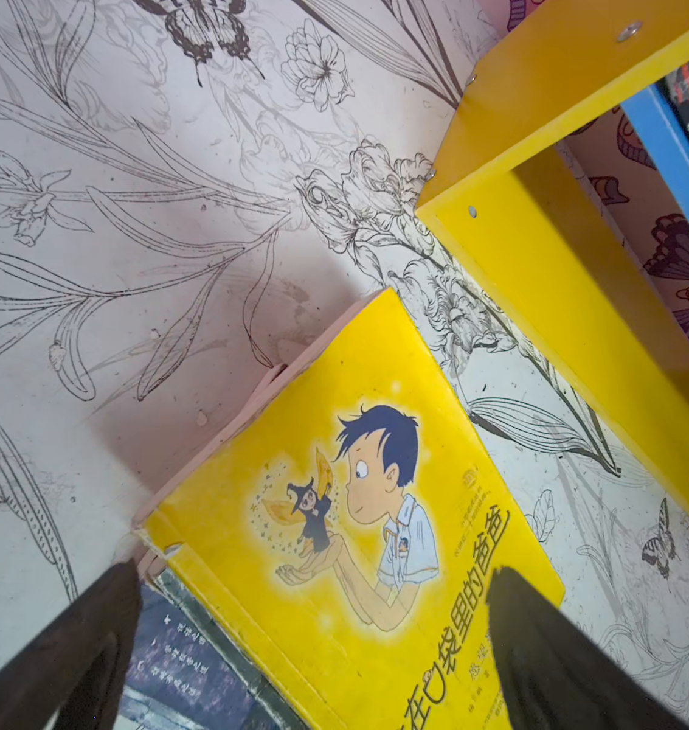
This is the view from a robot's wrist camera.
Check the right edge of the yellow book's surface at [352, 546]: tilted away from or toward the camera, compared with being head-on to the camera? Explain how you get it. Normal (right, down, forward): (0.56, -0.08, -0.83)
Result: Away
